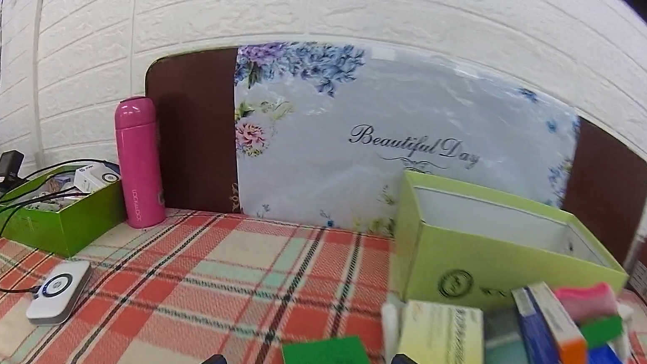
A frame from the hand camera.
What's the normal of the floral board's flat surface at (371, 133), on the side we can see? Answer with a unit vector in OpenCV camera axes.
[-0.15, 0.27, -0.95]
